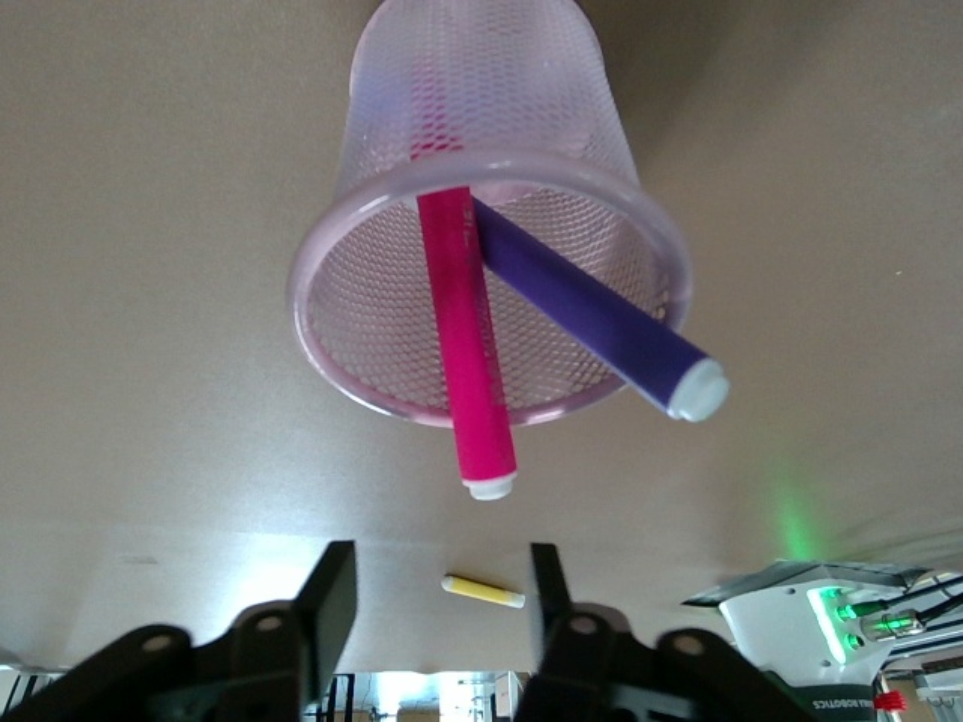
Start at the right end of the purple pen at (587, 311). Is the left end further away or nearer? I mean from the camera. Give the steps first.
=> Ends: left (462, 218); right (717, 409)
Axis, right to left (right, down, forward): [-0.49, -0.52, 0.70]
Result: further away
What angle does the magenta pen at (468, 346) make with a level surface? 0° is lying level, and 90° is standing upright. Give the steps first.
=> Ends: upper (444, 190); lower (492, 499)
Axis, lower to upper (right, down, forward): [-0.15, -0.99, 0.05]
Up: [0.03, 0.81, -0.59]
Result: 56°
